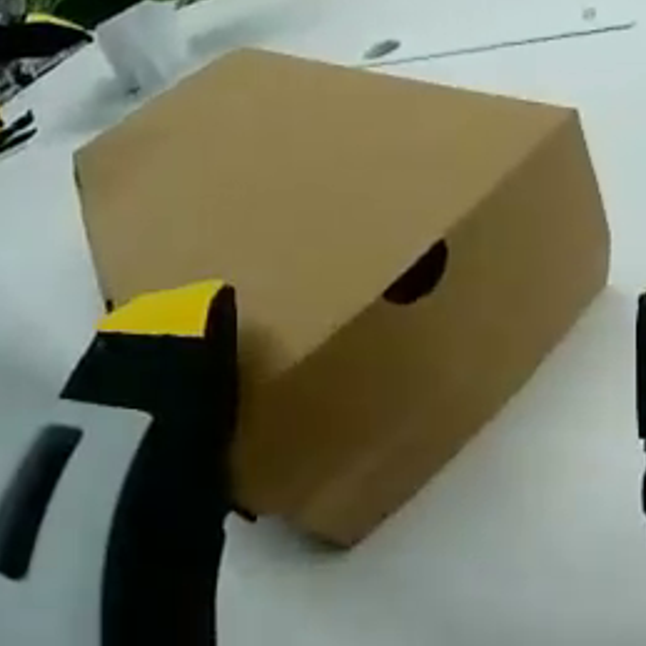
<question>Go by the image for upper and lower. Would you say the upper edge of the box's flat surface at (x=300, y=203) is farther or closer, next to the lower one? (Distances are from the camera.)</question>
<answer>farther</answer>
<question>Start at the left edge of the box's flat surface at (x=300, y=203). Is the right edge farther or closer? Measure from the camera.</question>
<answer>closer</answer>
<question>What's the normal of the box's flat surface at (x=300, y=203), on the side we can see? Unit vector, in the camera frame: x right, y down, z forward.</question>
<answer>(-0.44, -0.60, -0.67)</answer>
